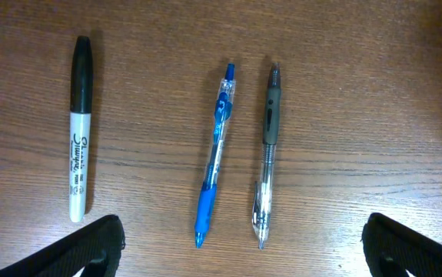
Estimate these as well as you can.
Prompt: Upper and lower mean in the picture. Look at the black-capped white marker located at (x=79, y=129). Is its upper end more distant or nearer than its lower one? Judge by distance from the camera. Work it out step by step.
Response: Ends: upper (x=83, y=36); lower (x=76, y=221)
Axis, lower to upper (right, down, forward): (0.15, -0.96, -0.22)
Result: nearer

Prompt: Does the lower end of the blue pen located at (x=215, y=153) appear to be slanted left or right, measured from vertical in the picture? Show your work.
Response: Ends: lower (x=198, y=247); upper (x=231, y=63)
Result: left

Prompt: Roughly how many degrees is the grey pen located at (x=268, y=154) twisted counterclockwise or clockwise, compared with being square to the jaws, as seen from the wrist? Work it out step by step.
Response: Ends: upper (x=277, y=62); lower (x=258, y=248)
Axis, lower to upper (right, down, forward): (0.05, -0.97, -0.25)
Fingers: (0.09, -0.44, 0.89)
Result: 4 degrees clockwise

